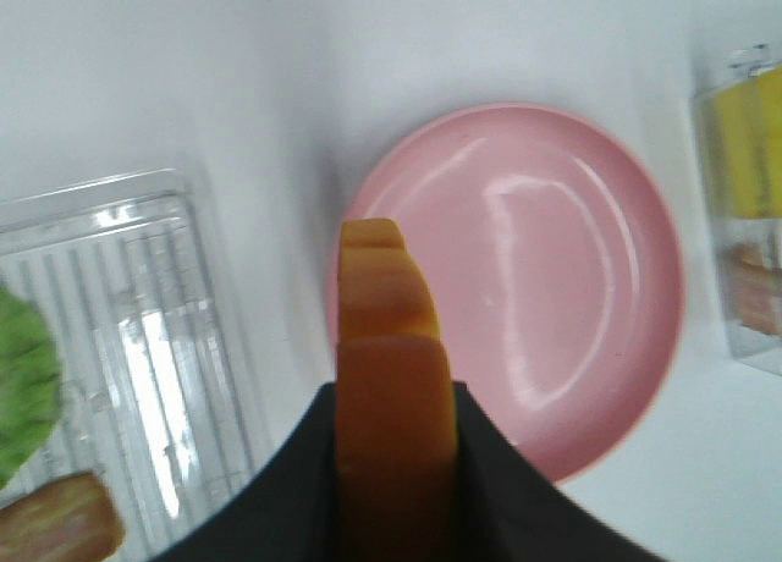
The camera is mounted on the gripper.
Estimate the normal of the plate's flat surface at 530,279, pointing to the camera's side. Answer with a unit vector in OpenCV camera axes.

x=0.24, y=0.07, z=-0.97

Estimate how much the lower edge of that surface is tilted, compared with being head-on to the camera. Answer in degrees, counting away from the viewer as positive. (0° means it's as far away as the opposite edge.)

4

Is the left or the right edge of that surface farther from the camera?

The right edge.

